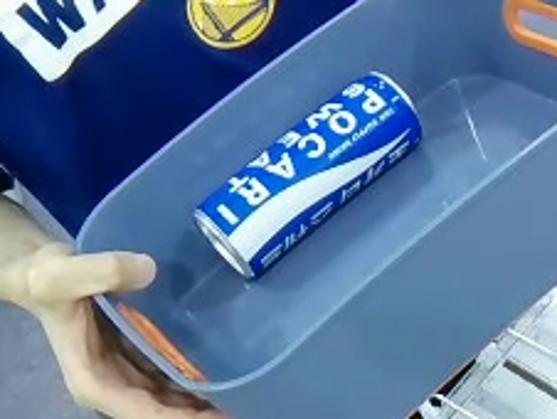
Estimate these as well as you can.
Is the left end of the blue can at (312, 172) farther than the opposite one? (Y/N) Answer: N
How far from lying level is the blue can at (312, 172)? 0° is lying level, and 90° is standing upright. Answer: 2 deg
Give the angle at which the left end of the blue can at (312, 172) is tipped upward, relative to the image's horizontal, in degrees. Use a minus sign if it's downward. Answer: -40
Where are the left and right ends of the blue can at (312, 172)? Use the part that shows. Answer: (220, 251) and (407, 97)
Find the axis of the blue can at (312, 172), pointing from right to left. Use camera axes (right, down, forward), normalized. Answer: (-0.75, 0.65, -0.13)
